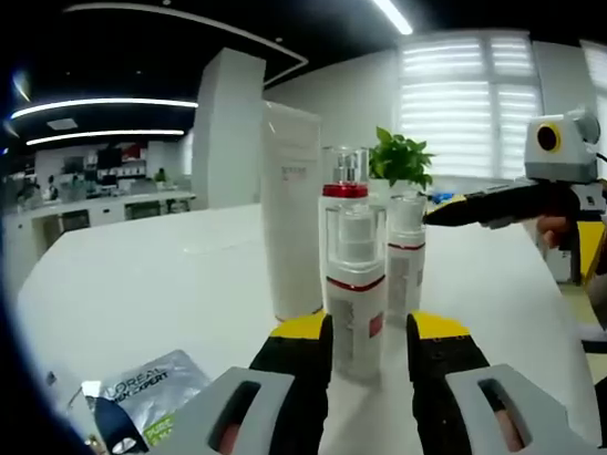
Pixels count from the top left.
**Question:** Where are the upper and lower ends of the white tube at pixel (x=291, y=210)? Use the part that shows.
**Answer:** (x=293, y=101) and (x=300, y=319)

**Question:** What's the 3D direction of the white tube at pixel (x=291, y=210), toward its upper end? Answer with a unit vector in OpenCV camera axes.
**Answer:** [-0.03, -0.98, -0.19]

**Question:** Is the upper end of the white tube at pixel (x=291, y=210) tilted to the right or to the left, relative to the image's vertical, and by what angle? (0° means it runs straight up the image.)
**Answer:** Left by 2°.

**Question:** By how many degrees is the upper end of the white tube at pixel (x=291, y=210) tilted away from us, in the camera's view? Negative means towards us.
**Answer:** -8

